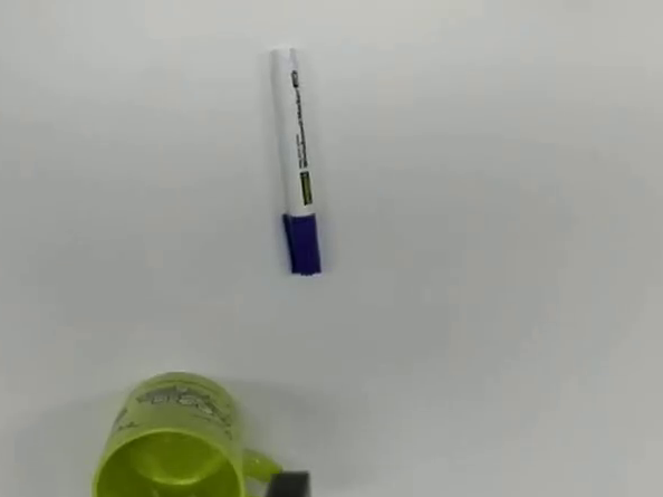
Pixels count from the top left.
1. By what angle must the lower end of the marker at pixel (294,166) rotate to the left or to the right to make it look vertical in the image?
Turn it left by 6°
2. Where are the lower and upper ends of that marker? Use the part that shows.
(305,275) and (283,48)
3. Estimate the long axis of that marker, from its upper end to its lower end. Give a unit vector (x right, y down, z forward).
(0.08, 0.99, 0.09)
